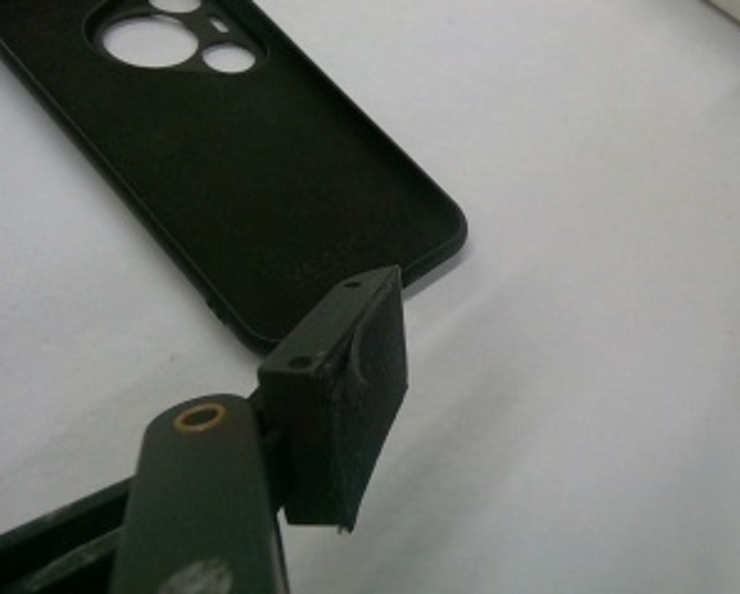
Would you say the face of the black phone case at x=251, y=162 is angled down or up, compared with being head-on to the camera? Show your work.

Normal (right, down, forward): x=0.03, y=-0.51, z=-0.86
Result: up

